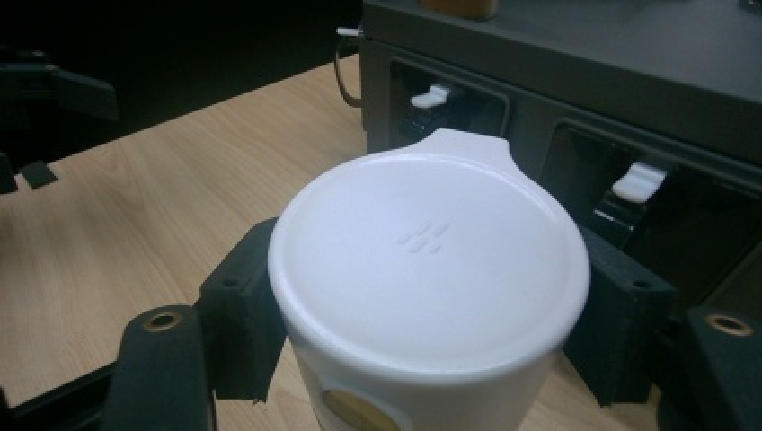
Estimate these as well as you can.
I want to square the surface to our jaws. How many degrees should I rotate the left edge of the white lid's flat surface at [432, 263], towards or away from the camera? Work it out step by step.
Normal (right, down, forward): [0.00, -0.70, -0.72]
Line between the fingertips: [1.00, 0.01, 0.01]
Result: 0 degrees

